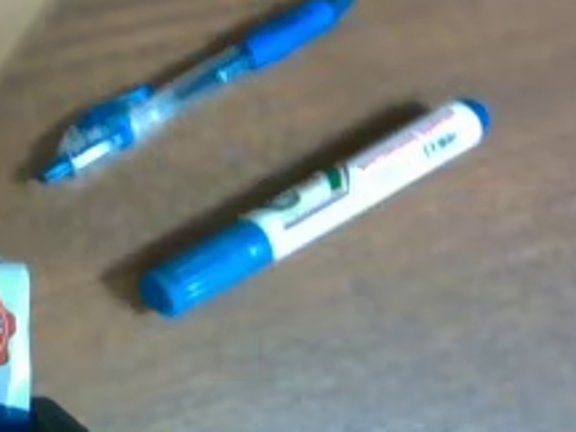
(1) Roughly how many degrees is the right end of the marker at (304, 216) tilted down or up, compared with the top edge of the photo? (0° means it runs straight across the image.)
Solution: up by 30°
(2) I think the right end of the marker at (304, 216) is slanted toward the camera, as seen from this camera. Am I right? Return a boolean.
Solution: false
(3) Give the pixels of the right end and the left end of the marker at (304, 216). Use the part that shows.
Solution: (487, 111) and (147, 305)
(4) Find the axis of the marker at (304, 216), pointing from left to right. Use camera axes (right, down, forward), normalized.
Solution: (0.64, -0.42, 0.64)
